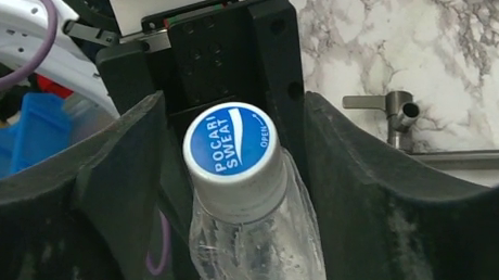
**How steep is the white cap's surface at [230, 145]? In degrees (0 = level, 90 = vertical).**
23°.

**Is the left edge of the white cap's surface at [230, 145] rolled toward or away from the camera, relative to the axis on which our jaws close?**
Away.

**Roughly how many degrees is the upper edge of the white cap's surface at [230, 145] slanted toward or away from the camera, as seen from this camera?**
Away by 28°.

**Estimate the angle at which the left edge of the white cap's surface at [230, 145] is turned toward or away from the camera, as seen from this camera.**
Away by 15°.

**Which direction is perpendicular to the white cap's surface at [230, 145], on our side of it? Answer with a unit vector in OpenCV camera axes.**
x=-0.19, y=-0.47, z=-0.86

